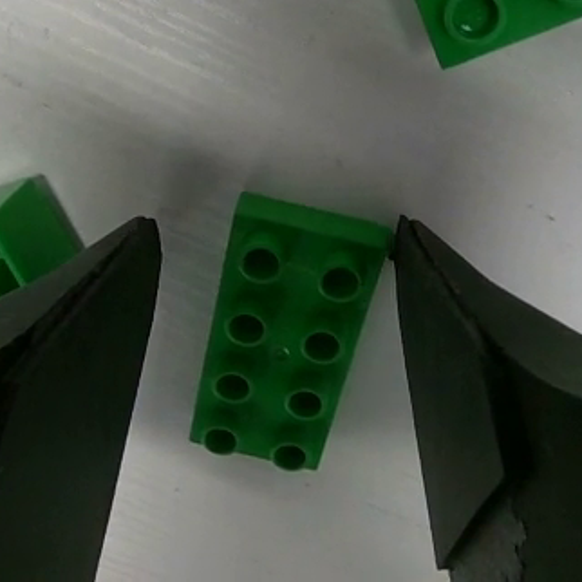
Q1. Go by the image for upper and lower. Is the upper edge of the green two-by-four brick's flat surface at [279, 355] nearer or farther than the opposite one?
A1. nearer

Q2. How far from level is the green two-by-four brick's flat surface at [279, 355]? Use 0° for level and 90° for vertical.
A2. 2°

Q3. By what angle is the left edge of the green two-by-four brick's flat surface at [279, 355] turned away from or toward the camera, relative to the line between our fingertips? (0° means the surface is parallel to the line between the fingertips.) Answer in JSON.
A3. {"direction": "away", "degrees": 5}

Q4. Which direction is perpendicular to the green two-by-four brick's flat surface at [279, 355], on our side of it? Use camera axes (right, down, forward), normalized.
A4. [-0.10, 0.54, -0.84]

